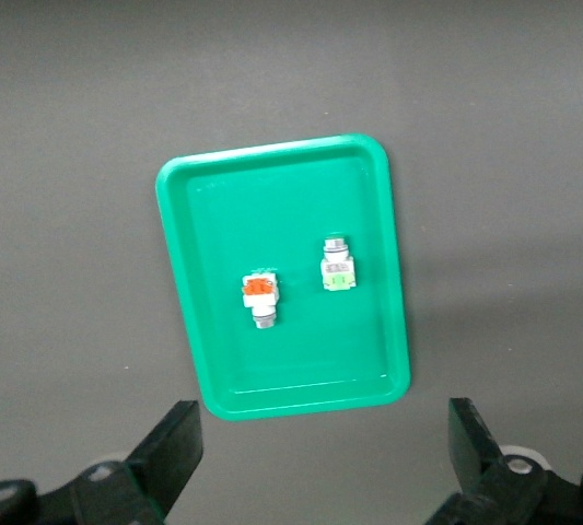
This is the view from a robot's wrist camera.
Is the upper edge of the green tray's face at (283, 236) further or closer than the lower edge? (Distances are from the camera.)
Closer.
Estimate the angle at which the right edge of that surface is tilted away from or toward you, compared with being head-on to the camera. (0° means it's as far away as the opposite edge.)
Toward me by 9 degrees.
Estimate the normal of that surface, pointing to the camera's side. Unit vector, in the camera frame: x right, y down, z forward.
(-0.14, 0.21, -0.97)
